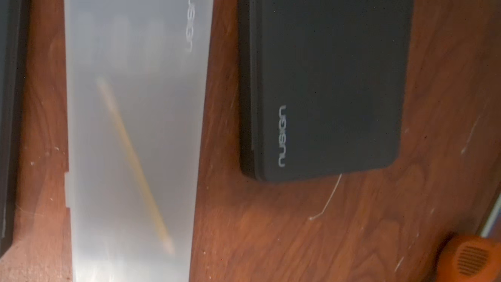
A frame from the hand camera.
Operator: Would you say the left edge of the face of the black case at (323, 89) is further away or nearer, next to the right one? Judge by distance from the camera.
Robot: nearer
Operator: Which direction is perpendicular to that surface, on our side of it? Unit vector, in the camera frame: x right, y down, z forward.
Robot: (0.41, 0.01, -0.91)
